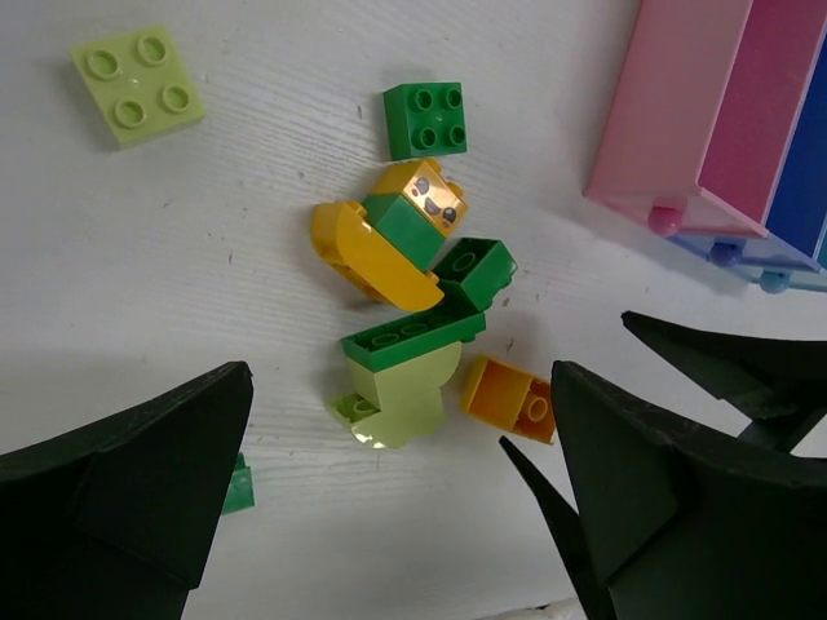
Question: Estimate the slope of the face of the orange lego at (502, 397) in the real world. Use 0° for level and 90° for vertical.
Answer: 76 degrees

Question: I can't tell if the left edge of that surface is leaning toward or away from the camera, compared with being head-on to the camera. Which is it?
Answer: away

